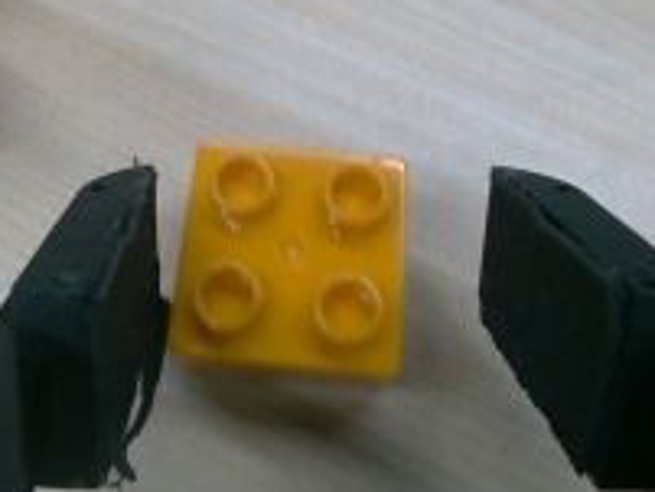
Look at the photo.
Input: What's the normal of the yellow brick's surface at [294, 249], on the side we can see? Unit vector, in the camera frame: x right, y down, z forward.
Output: [0.04, -0.25, -0.97]
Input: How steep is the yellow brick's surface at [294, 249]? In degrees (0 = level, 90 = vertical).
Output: 2 deg
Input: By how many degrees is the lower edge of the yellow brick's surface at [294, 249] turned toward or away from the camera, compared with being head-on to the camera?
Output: 14 deg toward
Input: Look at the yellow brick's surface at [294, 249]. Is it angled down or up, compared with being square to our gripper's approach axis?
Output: up
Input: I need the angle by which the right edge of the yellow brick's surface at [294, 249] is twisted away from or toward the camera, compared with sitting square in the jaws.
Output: 3 deg toward
